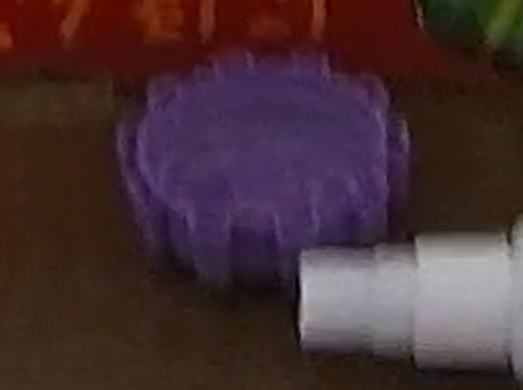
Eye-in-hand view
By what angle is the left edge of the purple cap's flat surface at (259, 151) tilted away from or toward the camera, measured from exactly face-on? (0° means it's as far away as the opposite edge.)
Away by 6 degrees.
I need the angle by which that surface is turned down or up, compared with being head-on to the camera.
Up by 48 degrees.
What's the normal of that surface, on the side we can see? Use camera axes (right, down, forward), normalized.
(-0.07, -0.72, -0.69)
